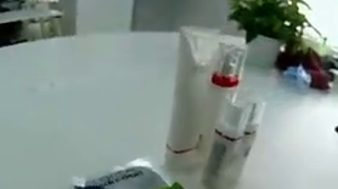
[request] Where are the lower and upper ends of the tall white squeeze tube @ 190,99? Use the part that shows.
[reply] 178,169 and 200,28
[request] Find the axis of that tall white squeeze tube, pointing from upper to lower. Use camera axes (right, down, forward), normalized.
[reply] (-0.11, 0.93, 0.36)
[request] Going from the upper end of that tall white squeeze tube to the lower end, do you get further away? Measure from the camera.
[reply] Yes
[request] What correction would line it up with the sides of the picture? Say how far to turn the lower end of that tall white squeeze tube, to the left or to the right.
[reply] Turn it right by 9 deg
